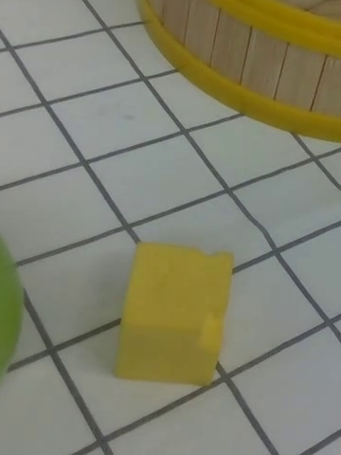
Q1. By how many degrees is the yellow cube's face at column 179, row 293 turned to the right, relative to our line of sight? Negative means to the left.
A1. 7

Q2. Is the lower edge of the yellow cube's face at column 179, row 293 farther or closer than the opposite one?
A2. closer

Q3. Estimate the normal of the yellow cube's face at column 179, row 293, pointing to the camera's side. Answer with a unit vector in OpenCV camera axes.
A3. x=0.09, y=-0.60, z=-0.79

